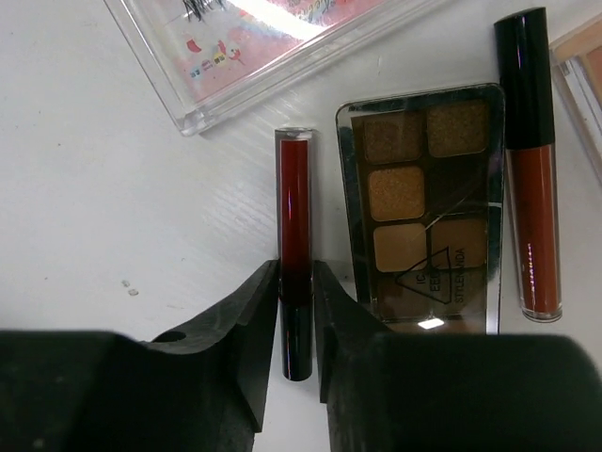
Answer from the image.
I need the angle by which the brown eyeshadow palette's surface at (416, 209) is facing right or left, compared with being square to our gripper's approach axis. left by 10 deg
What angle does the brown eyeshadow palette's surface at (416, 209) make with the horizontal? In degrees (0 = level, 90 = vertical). 1 deg
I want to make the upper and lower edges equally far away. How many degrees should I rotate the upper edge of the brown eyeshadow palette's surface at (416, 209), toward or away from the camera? turn it away from the camera by 18 deg
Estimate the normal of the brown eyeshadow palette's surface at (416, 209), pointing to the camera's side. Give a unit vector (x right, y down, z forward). [-0.17, 0.35, -0.92]
